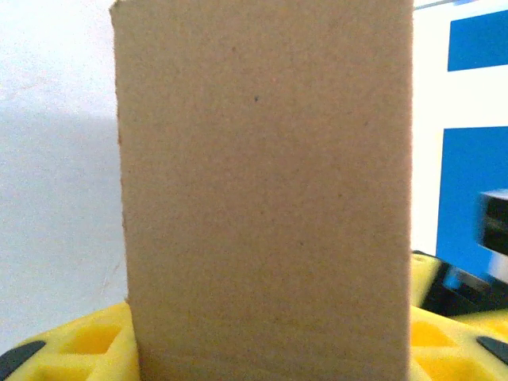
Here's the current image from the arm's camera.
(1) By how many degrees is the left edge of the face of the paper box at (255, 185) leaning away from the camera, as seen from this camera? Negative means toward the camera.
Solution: 14
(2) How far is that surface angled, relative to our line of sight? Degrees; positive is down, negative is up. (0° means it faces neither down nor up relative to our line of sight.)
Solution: 8
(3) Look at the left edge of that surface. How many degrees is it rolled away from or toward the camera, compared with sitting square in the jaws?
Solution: 14 degrees away.
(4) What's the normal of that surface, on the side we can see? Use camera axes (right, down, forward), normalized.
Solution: [-0.25, 0.15, -0.96]
